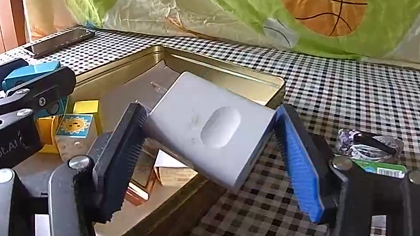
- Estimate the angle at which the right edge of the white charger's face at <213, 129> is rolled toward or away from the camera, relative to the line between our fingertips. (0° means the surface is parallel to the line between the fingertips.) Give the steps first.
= Normal (right, down, forward): [-0.12, -0.34, -0.93]
Line between the fingertips: [1.00, 0.00, 0.01]
Result: toward by 7°
